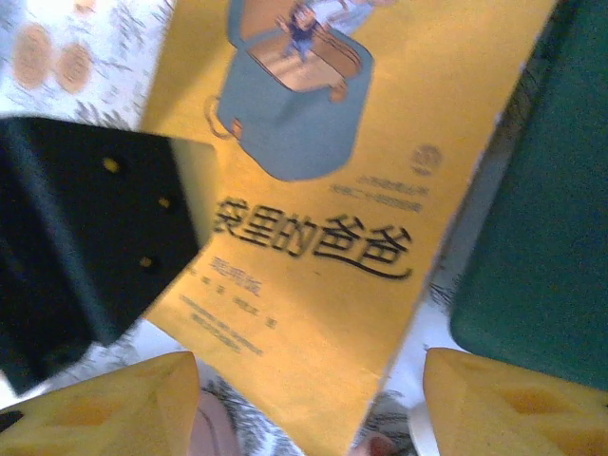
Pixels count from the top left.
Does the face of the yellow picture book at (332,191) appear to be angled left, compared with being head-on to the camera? Yes
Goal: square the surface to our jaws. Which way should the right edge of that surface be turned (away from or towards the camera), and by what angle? Turn it 27° away from the camera
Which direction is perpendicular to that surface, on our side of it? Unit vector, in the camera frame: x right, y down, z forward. x=-0.46, y=-0.03, z=-0.89
